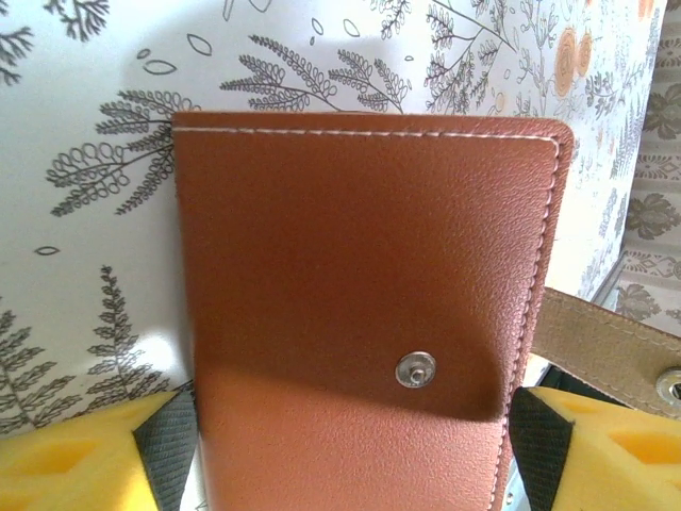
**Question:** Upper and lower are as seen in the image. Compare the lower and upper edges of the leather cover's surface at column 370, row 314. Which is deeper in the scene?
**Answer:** The lower edge.

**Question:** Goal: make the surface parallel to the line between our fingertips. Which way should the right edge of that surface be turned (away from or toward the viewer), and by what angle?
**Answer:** Turn it 1 deg toward the viewer.

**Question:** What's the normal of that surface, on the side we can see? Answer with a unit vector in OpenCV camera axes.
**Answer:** x=0.00, y=0.31, z=-0.95

